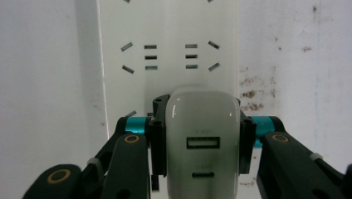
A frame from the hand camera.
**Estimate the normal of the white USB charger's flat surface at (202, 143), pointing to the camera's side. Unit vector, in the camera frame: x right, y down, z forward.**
x=-0.01, y=0.11, z=-0.99

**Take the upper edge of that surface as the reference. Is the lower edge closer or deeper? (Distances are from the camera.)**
deeper

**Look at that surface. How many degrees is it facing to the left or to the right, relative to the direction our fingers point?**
left by 1 degree

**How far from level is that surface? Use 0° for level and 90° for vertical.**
5 degrees

